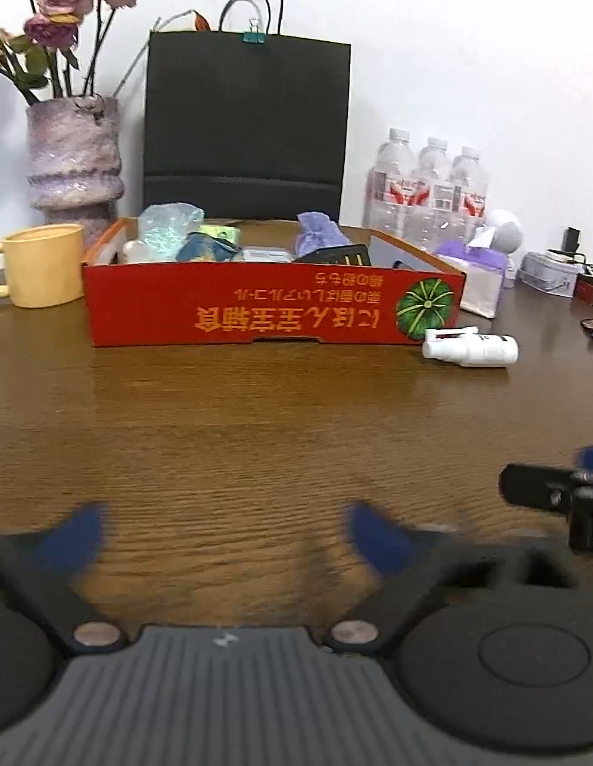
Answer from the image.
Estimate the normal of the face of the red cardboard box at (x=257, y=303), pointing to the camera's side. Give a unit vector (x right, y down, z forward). (0.23, 0.56, -0.80)
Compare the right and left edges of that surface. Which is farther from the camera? Right
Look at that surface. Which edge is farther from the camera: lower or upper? Lower
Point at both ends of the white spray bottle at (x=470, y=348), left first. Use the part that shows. (x=421, y=342) and (x=518, y=354)
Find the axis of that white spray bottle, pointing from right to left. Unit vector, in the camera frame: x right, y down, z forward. (-0.99, -0.06, -0.12)
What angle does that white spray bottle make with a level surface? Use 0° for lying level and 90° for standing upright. 0°
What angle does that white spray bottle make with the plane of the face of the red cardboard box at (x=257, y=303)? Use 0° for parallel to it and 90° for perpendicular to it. 10°
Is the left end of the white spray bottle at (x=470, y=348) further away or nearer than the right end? Nearer
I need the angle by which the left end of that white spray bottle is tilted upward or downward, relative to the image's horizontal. 7° up
